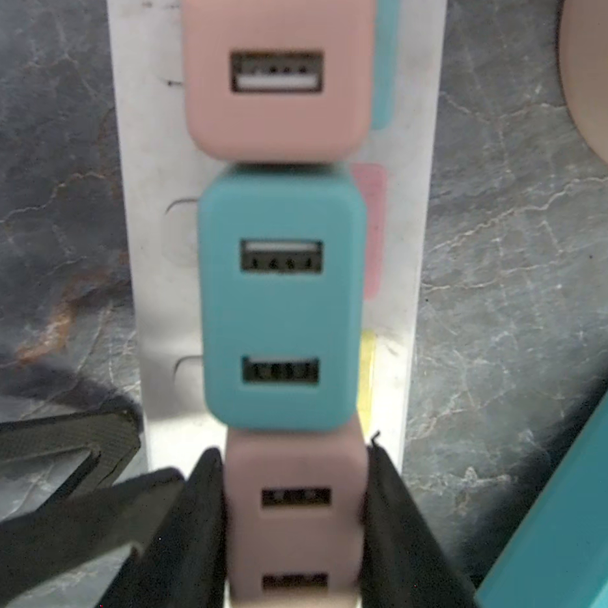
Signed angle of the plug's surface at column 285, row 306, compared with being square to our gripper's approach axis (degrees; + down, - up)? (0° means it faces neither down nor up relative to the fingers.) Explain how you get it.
Normal (right, down, forward): x=0.02, y=0.40, z=-0.91
Fingers: x=-0.03, y=-0.58, z=0.82
Result: -11
